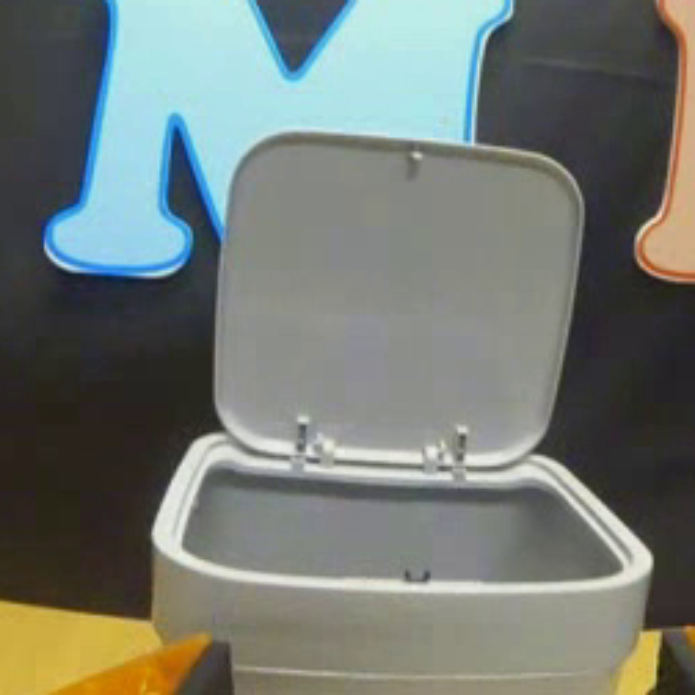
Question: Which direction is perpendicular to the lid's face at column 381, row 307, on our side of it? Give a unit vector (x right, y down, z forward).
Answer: [0.06, 0.30, -0.95]

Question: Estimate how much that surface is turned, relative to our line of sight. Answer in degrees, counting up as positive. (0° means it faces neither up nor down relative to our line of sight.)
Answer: -15

